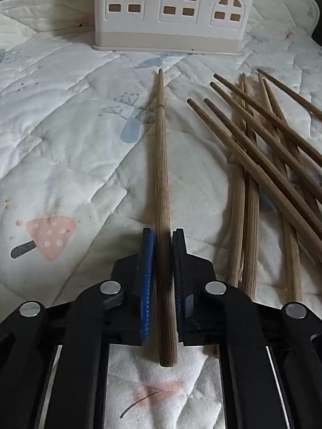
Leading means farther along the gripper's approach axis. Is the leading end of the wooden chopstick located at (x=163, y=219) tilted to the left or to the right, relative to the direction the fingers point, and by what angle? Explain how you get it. Ends: upper (x=160, y=69); lower (x=166, y=367)
Axis, lower to upper (right, down, forward): (-0.01, -0.83, 0.55)
Fingers: (0.00, -0.42, 0.91)
Result: left by 1 deg
